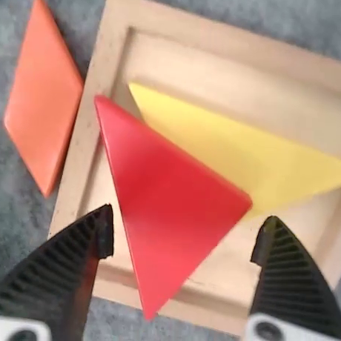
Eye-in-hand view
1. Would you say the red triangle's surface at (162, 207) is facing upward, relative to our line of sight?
Nope
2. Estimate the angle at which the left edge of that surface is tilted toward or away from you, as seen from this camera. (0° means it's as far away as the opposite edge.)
Away by 3 degrees
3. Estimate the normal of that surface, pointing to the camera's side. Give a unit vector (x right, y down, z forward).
[-0.02, 0.24, -0.97]
